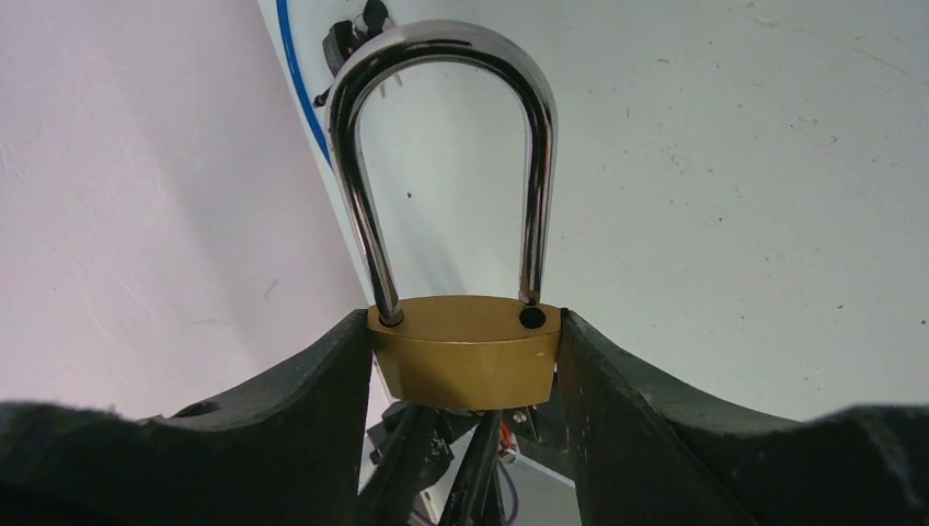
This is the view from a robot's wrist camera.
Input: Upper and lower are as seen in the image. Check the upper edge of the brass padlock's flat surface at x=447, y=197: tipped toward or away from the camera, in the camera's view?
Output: toward
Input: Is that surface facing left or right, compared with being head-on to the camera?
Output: left
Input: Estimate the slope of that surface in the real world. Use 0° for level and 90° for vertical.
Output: 0°
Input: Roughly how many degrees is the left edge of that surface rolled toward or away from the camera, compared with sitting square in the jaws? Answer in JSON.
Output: {"direction": "away", "degrees": 48}
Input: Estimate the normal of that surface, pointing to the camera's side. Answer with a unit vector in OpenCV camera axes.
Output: [-0.75, 0.38, -0.55]
